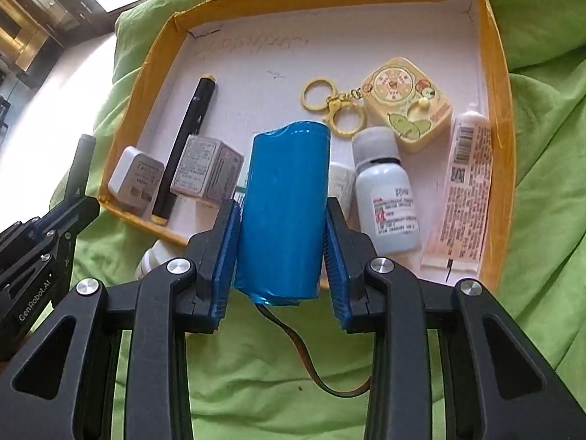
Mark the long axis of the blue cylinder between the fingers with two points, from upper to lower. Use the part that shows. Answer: (x=292, y=119) and (x=276, y=305)
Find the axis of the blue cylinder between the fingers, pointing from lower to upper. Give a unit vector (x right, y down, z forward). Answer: [0.08, -0.99, 0.09]
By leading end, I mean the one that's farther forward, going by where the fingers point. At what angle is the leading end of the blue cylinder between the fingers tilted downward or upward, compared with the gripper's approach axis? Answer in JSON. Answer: {"direction": "up", "degrees": 54}
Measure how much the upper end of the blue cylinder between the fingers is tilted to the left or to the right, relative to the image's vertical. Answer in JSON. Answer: {"direction": "right", "degrees": 5}
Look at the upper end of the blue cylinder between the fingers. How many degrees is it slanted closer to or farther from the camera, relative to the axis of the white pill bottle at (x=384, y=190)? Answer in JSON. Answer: {"direction": "closer", "degrees": 11}
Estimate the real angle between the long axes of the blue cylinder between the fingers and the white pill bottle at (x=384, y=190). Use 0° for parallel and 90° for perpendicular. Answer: 14°.
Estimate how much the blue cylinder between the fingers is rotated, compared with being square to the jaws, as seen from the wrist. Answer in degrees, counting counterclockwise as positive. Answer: -6
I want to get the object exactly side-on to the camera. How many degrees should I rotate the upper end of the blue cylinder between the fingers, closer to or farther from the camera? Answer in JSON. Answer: {"turn": "closer", "degrees": 7}
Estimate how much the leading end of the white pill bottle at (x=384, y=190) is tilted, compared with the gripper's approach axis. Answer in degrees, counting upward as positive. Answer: 42
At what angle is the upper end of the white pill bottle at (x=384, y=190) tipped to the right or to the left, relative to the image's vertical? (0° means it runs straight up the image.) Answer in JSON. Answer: {"direction": "left", "degrees": 11}
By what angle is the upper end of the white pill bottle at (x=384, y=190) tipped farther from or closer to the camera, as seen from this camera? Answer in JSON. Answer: {"direction": "farther", "degrees": 20}
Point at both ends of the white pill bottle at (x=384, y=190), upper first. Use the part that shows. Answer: (x=370, y=127) and (x=395, y=254)
